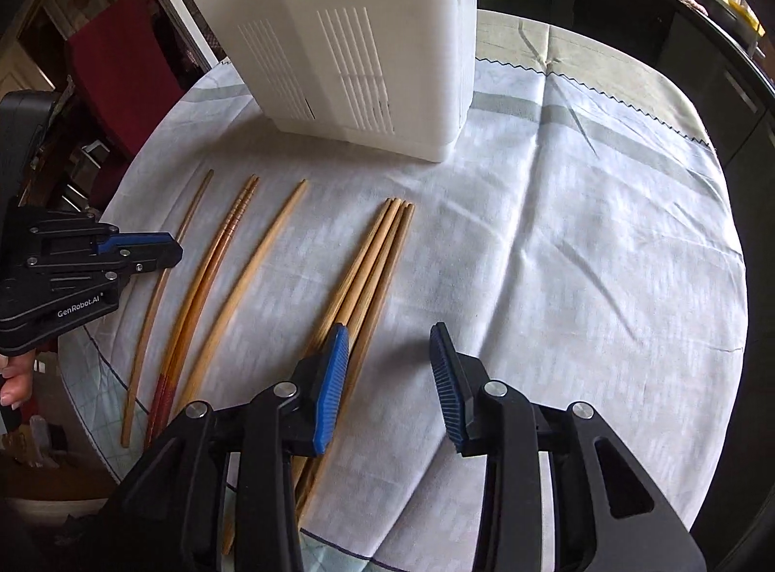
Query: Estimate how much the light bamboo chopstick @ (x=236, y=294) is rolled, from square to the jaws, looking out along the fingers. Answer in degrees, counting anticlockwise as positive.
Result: -31
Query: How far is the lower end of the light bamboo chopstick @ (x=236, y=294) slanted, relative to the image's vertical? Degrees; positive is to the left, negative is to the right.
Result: 28
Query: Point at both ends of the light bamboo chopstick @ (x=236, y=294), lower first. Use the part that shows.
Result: (x=181, y=414) and (x=307, y=180)
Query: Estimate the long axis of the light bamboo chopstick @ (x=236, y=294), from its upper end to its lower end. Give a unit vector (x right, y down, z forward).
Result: x=-0.45, y=0.87, z=-0.19
